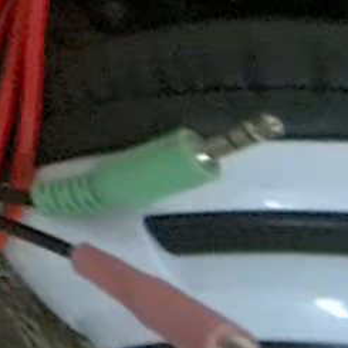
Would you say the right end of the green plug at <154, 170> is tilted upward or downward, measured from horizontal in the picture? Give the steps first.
Ends: right <282, 125>; left <37, 212>
Result: Up

